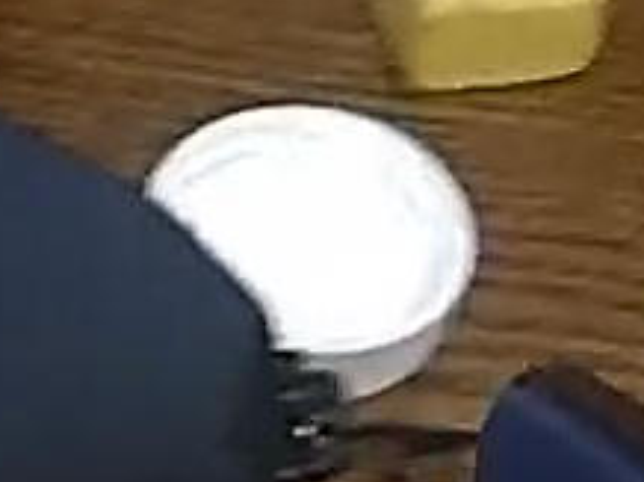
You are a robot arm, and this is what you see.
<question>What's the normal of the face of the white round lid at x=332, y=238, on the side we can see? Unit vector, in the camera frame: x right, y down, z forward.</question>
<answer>[0.26, -0.62, -0.74]</answer>
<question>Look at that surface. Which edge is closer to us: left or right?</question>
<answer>left</answer>
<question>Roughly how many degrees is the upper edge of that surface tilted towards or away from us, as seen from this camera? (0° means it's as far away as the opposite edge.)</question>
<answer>away by 40 degrees</answer>
